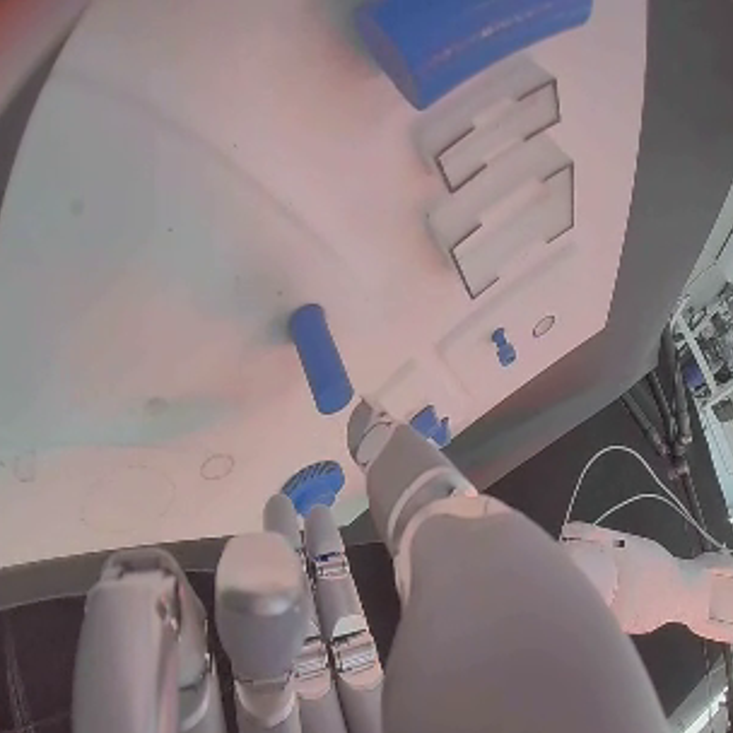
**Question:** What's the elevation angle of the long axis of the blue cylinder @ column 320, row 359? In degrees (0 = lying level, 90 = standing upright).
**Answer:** 89°.

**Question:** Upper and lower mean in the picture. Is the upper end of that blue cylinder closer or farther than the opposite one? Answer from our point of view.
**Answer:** Farther.

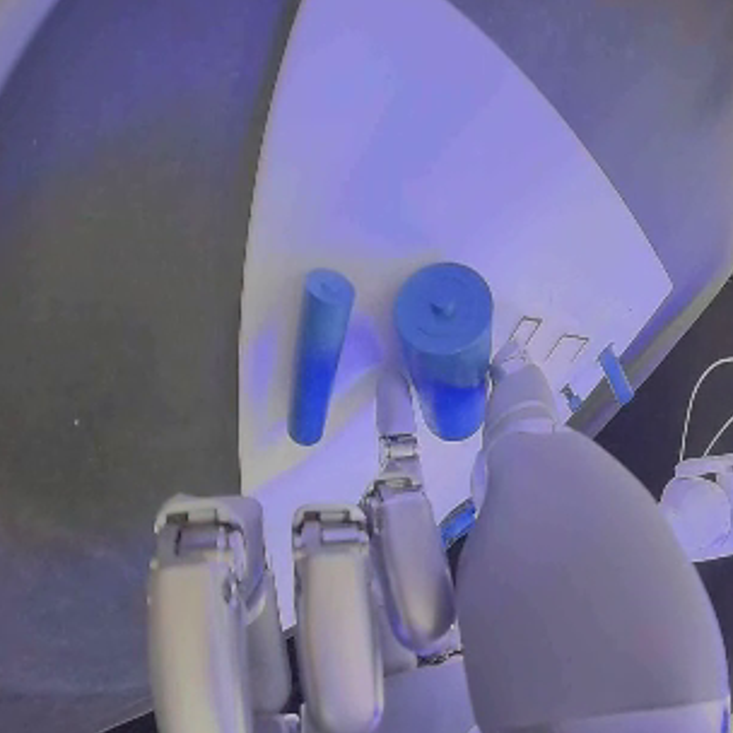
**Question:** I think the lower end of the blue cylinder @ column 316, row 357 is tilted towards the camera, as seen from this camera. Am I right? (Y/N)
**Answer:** N

